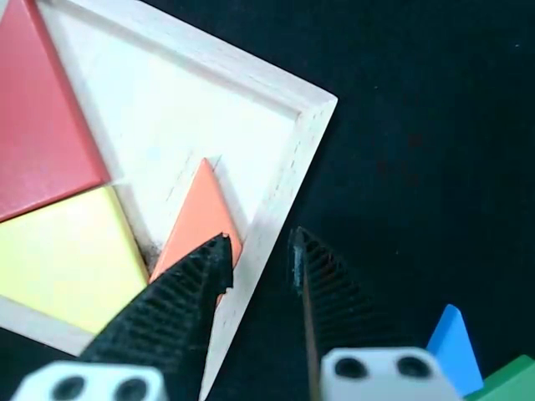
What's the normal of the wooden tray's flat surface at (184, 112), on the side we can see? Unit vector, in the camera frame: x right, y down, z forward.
x=0.06, y=0.11, z=-0.99
